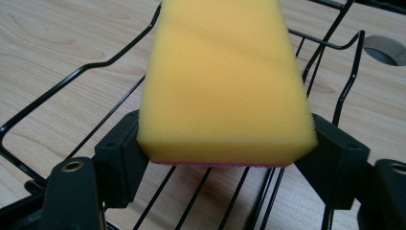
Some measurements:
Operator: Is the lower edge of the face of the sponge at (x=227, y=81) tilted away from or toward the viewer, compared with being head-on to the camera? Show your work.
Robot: Normal (right, down, forward): x=0.01, y=-0.45, z=-0.89
Result: Toward.
